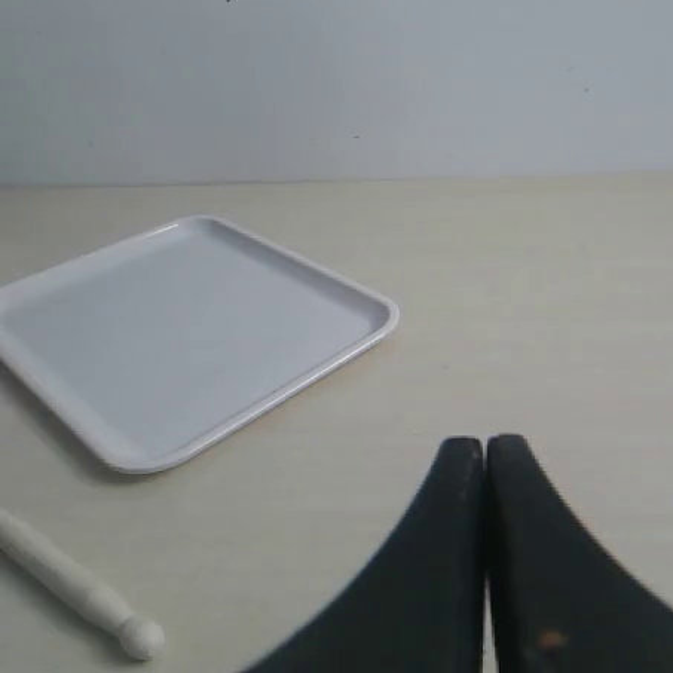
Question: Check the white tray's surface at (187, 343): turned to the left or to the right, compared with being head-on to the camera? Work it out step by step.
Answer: Normal (right, down, forward): x=-0.12, y=-0.82, z=-0.57
Result: left

